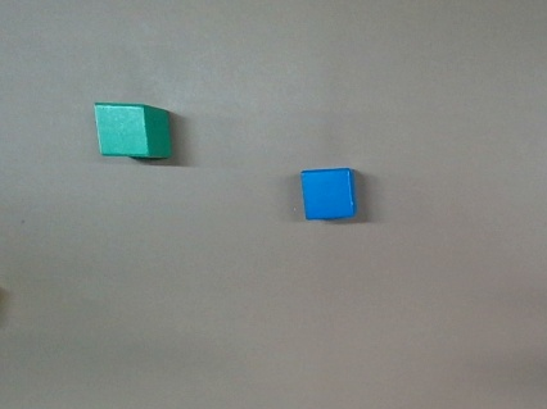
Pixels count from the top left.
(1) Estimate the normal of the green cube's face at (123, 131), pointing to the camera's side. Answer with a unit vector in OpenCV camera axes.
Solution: [-0.24, 0.06, -0.97]
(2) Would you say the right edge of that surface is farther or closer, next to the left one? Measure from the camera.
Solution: closer
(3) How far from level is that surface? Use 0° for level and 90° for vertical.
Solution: 1 degree
